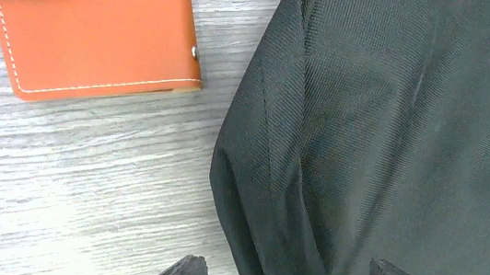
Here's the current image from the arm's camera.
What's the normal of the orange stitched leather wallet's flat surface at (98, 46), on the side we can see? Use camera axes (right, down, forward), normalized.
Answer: x=0.10, y=-0.05, z=-0.99
